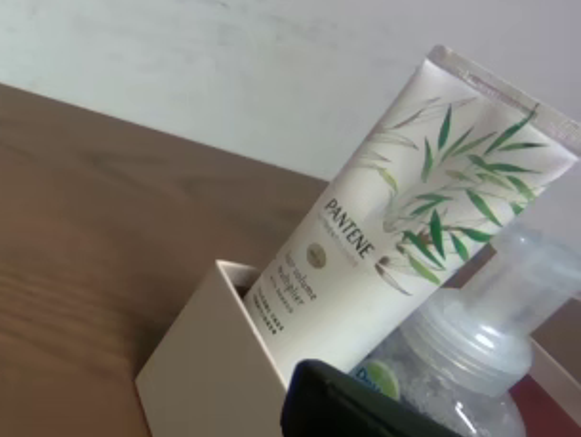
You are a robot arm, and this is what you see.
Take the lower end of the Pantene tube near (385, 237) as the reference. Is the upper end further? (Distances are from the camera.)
No

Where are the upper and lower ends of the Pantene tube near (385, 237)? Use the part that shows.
(527, 90) and (264, 361)

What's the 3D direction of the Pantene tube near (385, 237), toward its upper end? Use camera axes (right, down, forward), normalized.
(0.59, -0.76, -0.29)

